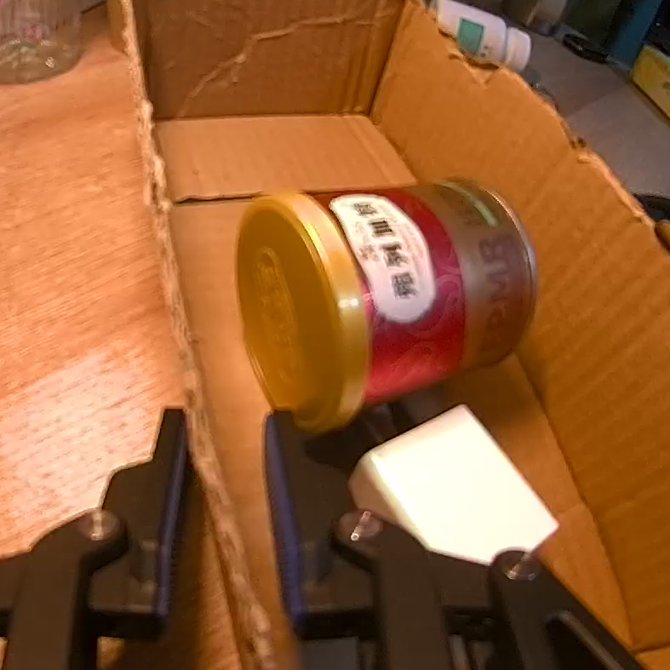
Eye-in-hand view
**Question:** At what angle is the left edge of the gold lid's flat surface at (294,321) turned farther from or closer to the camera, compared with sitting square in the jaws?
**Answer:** Farther by 66 deg

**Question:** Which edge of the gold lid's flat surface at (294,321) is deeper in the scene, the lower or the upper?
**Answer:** Lower

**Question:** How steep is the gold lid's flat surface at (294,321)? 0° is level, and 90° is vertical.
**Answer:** 90 deg

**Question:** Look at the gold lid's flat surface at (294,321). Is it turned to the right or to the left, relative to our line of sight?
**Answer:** Left

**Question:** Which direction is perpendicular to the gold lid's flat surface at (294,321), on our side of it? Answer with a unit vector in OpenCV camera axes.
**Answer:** [-0.82, 0.25, -0.52]

